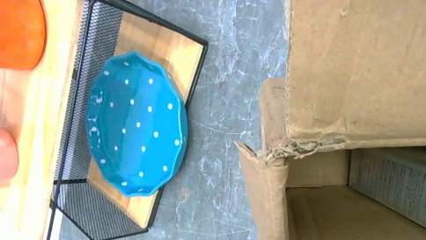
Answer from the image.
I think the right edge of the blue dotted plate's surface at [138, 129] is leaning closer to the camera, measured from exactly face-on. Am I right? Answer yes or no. yes
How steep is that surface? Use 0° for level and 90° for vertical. 1 deg
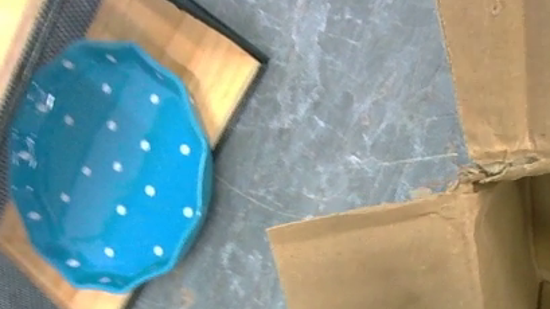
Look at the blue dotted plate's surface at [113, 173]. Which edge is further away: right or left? left
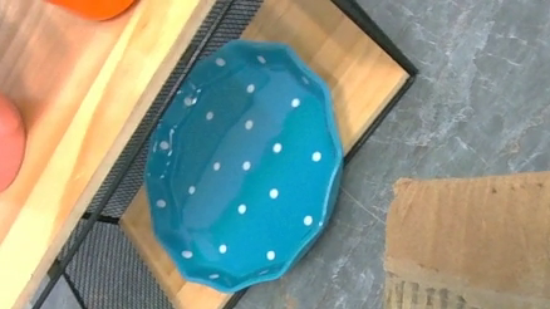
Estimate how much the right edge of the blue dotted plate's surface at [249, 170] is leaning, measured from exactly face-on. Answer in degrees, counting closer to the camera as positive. 42
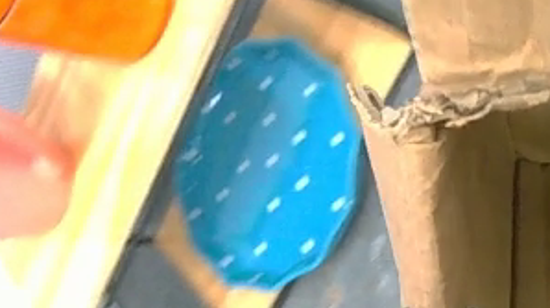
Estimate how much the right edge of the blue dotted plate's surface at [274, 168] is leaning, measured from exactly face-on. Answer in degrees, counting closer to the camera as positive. 45
